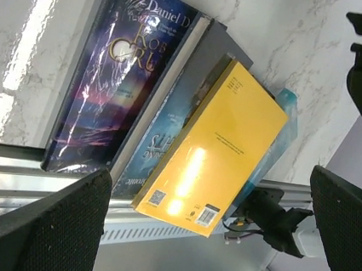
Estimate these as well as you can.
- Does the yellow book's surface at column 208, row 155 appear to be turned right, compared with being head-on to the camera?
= Yes
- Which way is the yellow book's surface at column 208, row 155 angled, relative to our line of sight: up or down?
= Down
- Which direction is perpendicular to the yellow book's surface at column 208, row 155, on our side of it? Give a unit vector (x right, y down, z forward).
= (0.51, 0.38, -0.77)
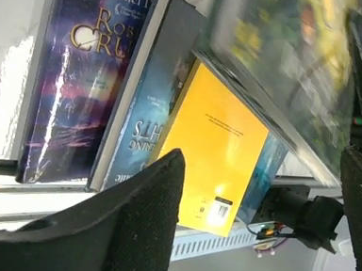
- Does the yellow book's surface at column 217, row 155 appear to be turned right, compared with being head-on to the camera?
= Yes
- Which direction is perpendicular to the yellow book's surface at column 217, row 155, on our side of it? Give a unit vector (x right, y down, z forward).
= (0.52, 0.16, -0.84)
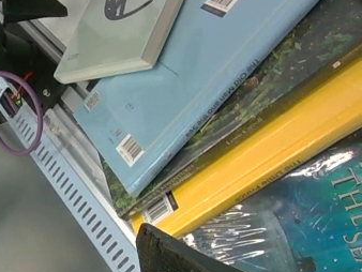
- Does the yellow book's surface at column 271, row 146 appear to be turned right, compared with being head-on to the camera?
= No
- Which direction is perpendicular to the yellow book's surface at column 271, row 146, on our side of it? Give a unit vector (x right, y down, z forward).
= (-0.44, -0.24, -0.86)
